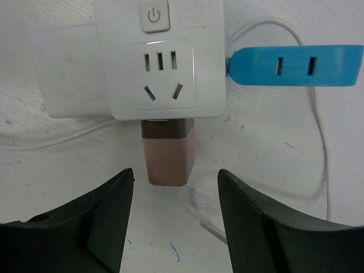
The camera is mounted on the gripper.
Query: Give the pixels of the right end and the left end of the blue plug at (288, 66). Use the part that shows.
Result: (361, 64) and (229, 68)
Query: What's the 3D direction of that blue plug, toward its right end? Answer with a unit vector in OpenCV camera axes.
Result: (0.97, 0.03, -0.23)
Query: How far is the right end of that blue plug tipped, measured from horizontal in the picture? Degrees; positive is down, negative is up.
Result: -2
